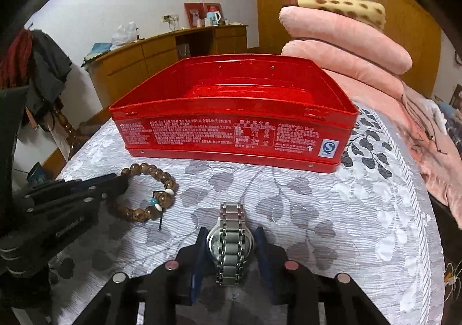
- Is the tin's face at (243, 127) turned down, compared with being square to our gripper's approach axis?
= yep
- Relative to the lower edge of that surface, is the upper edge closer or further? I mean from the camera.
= closer
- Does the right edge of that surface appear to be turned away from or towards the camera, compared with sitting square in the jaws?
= towards the camera
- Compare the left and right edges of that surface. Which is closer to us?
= the right edge
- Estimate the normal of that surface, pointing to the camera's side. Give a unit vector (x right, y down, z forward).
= x=-0.19, y=0.68, z=-0.71
